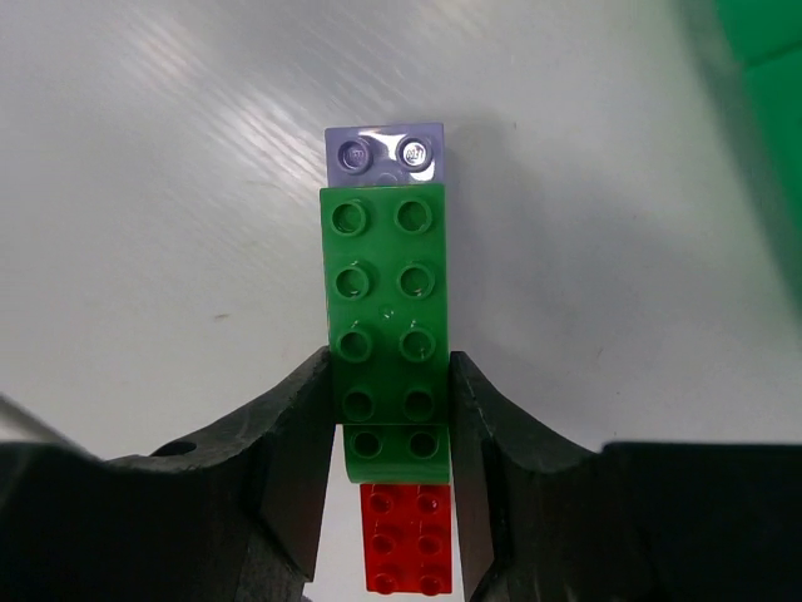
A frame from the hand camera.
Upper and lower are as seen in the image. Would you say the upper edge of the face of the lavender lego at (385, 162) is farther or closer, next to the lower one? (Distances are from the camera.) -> Closer
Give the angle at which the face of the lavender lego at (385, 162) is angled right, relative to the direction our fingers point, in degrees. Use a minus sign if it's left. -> -2
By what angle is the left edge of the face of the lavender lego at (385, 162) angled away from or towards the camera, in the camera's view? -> 5° away from the camera
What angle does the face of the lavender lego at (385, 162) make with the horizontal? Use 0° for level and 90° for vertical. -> 6°
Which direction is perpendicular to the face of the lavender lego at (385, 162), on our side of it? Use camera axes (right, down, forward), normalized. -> (-0.06, 0.41, -0.91)
